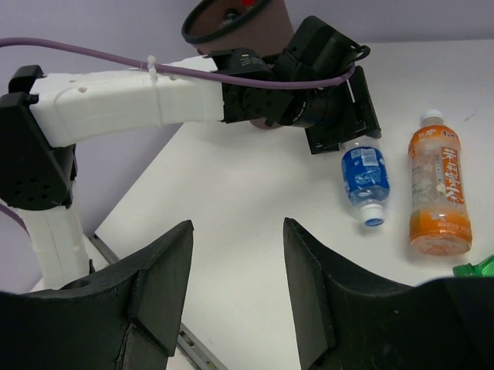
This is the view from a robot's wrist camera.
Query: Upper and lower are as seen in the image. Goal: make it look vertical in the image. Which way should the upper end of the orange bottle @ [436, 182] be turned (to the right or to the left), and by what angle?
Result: Turn it 3 deg to the right
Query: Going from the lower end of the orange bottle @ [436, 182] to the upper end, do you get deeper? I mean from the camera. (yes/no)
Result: Yes
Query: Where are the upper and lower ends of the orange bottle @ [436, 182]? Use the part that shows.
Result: [432, 109] and [440, 255]
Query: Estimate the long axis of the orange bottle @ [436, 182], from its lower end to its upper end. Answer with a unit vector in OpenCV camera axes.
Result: x=0.25, y=-0.84, z=0.49
